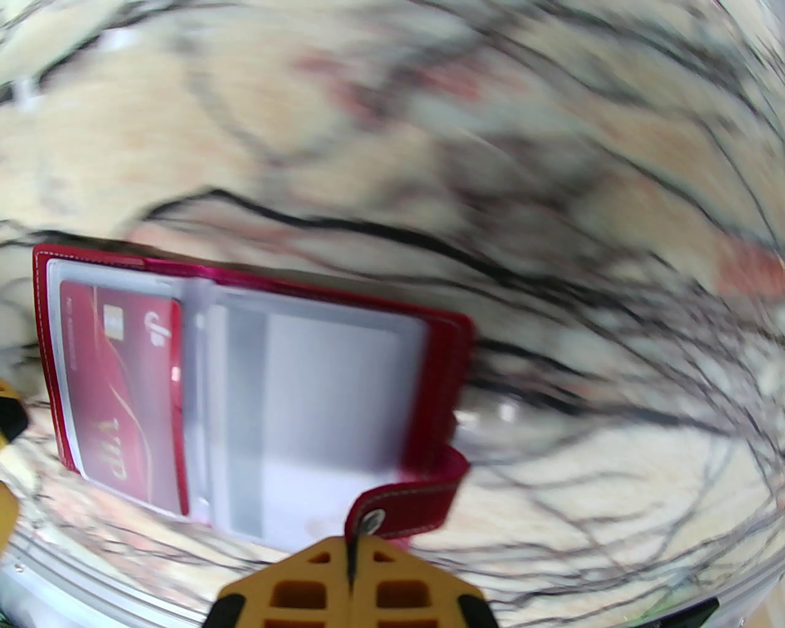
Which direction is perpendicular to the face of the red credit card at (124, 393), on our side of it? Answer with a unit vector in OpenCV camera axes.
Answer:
[-0.05, 0.22, -0.97]
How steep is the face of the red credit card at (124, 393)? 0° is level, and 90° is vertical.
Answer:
2 degrees
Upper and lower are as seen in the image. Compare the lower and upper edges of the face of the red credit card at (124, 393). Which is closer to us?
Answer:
upper
